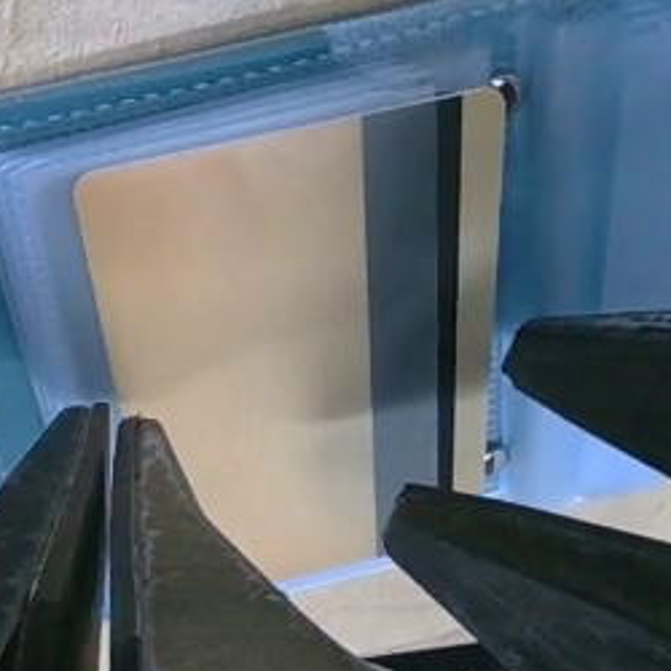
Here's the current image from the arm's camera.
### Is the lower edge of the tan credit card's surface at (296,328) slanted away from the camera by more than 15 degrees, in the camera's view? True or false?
True

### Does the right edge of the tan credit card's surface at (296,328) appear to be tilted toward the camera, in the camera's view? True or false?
False

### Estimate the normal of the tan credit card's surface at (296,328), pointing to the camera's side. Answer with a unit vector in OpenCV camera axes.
[0.29, 0.62, -0.73]

